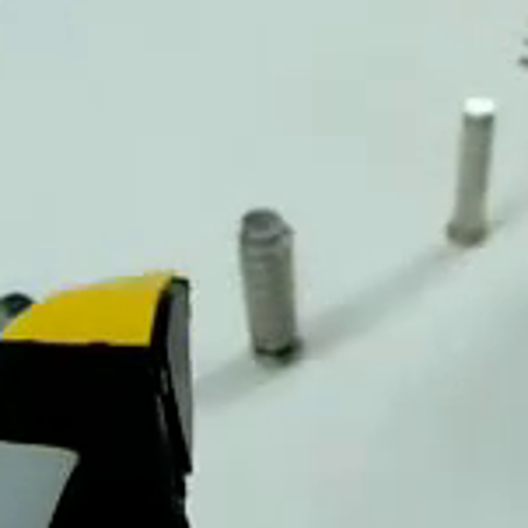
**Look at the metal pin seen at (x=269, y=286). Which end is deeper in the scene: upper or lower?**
Lower.

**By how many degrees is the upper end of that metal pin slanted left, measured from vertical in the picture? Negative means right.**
5

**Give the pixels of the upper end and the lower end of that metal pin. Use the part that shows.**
(x=263, y=210) and (x=276, y=362)

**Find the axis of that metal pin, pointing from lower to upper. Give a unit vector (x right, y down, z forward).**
x=-0.04, y=-0.70, z=-0.71

